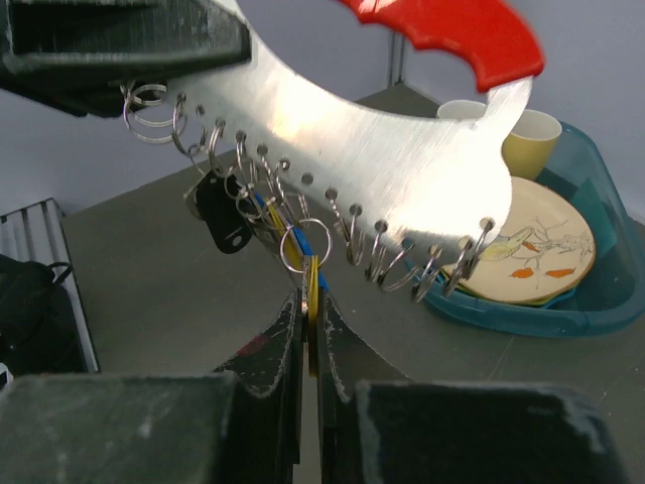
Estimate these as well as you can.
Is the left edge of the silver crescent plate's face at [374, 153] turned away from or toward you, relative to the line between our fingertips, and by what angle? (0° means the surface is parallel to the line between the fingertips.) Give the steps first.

Normal (right, down, forward): x=-0.27, y=0.12, z=-0.96
Line between the fingertips: x=1.00, y=0.01, z=0.01
Result: Away from me by 16 degrees.

